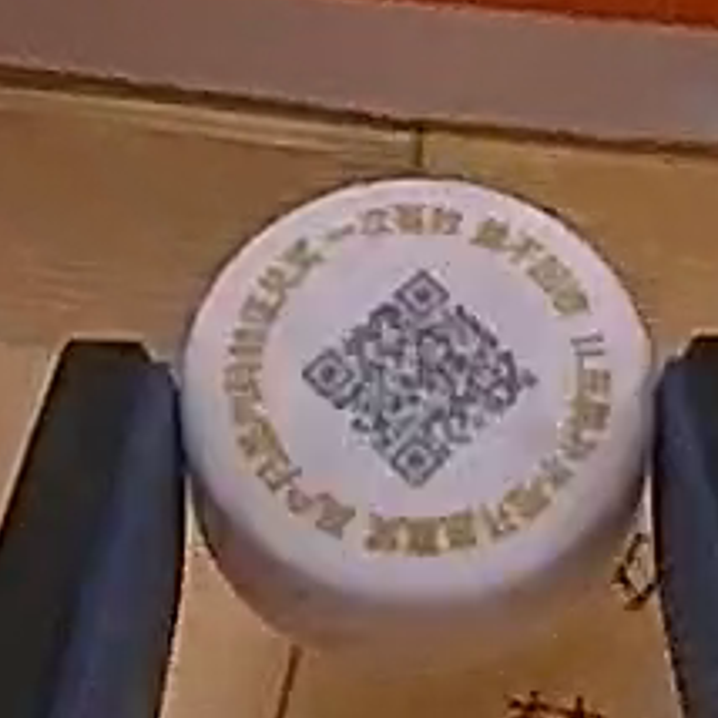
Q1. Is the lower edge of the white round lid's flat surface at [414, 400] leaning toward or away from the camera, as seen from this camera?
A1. Toward the camera

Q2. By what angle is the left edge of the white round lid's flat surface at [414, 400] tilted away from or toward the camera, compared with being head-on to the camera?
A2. Away from the camera by 1°

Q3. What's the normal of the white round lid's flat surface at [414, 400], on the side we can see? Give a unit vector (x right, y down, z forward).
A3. [-0.05, -0.42, -0.91]

